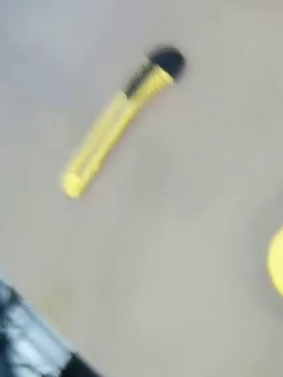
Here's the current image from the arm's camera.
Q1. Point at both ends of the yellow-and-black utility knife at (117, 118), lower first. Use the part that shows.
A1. (63, 192) and (177, 49)

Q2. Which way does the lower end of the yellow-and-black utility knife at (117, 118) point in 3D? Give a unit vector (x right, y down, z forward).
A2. [-0.60, 0.75, 0.27]

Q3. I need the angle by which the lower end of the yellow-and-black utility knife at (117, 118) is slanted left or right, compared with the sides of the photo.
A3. left by 39°

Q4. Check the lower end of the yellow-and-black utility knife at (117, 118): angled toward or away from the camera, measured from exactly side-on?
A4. away

